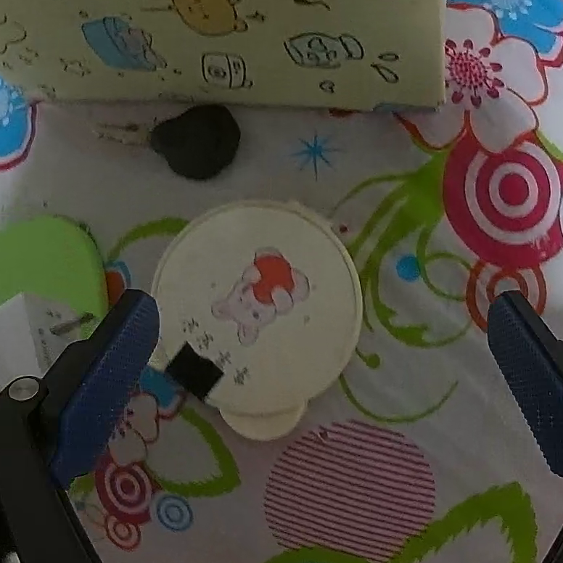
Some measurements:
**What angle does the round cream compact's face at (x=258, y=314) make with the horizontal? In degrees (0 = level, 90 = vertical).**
1°

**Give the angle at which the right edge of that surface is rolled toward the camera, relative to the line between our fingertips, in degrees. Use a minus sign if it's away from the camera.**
7

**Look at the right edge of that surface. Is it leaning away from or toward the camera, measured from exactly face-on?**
Toward the camera

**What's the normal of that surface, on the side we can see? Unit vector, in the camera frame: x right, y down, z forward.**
(-0.20, -0.15, -0.97)

